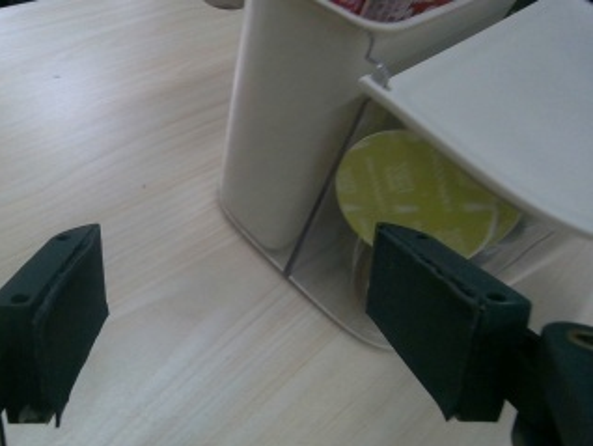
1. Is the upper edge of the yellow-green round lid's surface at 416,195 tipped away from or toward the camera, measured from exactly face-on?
toward the camera
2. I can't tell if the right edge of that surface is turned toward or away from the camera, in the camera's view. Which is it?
toward the camera
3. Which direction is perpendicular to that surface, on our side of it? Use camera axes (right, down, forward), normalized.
(-0.56, 0.52, -0.65)
